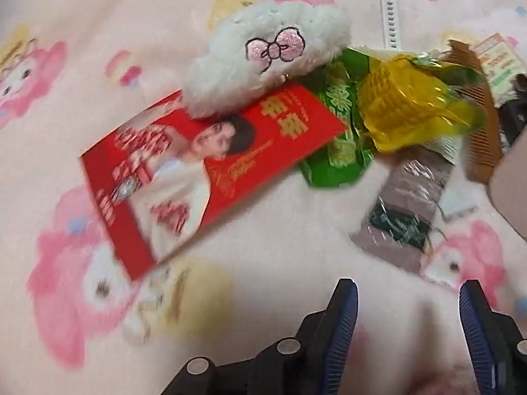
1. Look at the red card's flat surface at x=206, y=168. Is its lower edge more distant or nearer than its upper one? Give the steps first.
Normal (right, down, forward): x=-0.04, y=-0.45, z=-0.89
Result: nearer
